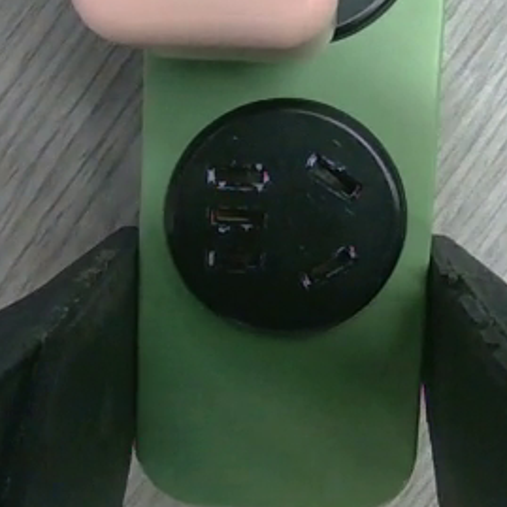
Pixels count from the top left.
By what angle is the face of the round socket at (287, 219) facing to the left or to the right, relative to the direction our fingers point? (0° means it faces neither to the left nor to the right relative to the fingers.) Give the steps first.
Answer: Normal (right, down, forward): (-0.02, 0.22, -0.98)
Fingers: (0.03, -0.84, 0.55)
Result: right by 2°
